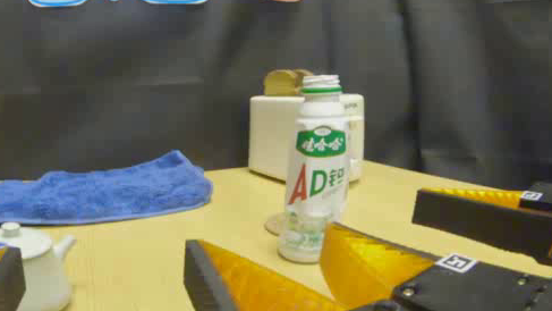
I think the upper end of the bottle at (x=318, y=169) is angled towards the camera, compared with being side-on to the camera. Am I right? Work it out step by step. Ends: upper (x=324, y=75); lower (x=299, y=262)
Axis, lower to upper (right, down, forward): (0.06, -0.97, -0.24)
Result: yes
